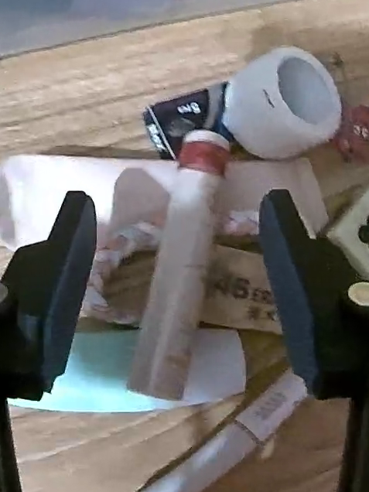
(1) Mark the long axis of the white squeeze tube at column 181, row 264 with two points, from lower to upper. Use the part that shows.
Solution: column 154, row 396 and column 207, row 130
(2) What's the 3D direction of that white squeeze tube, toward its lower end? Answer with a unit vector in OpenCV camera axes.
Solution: (-0.18, 0.91, -0.37)
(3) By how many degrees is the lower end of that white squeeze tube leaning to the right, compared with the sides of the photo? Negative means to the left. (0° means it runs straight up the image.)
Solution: -11
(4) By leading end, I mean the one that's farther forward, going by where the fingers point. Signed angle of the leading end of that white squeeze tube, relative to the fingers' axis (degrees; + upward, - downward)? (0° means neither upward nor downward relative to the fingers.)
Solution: 34
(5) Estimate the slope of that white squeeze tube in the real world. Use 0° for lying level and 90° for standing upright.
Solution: 3 deg
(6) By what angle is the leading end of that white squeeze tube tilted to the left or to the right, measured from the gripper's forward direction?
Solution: To the right by 13 deg
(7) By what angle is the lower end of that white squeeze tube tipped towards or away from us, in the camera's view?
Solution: Towards us by 21 deg
